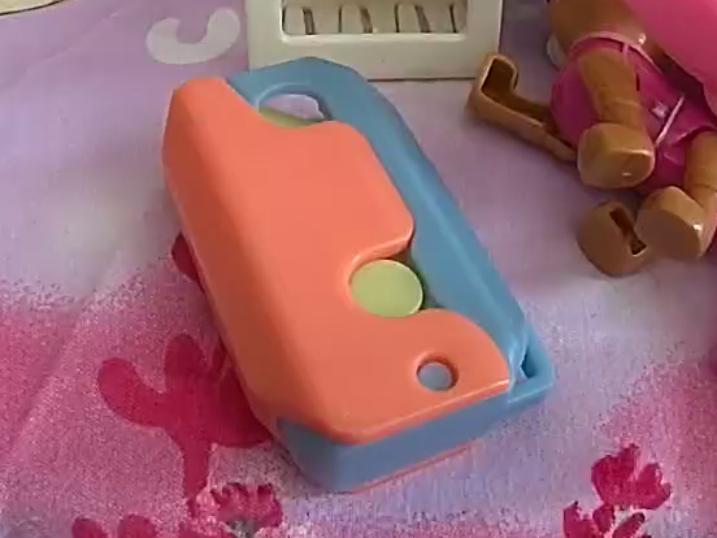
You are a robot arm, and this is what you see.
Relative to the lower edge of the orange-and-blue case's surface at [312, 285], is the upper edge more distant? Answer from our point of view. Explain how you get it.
Normal (right, down, forward): x=0.09, y=-0.57, z=-0.81
Result: yes
